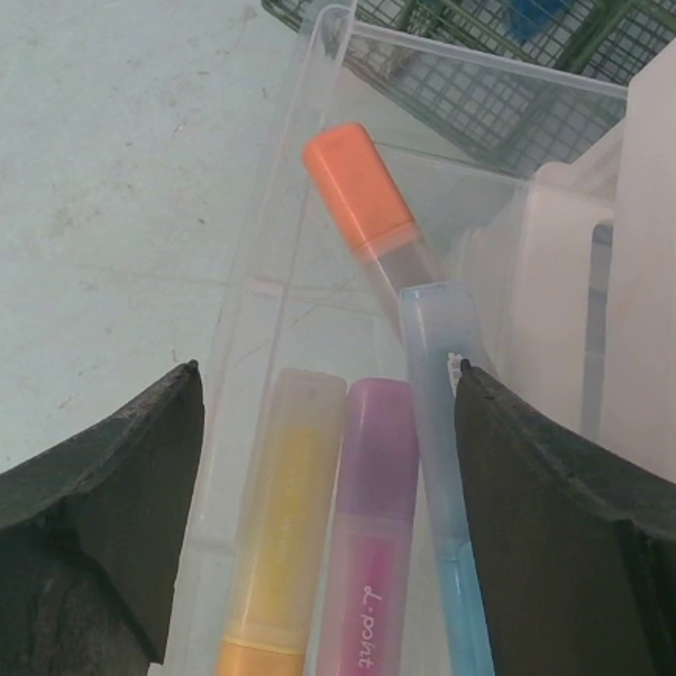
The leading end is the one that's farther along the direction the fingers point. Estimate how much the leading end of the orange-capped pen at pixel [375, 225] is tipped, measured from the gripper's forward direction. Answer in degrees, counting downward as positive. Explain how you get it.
Ends: upper [327, 130]; lower [423, 319]
Axis, lower to upper (right, down, forward): x=-0.43, y=-0.90, z=0.11
Fingers: x=-0.01, y=-0.81, z=0.58
Result: -29
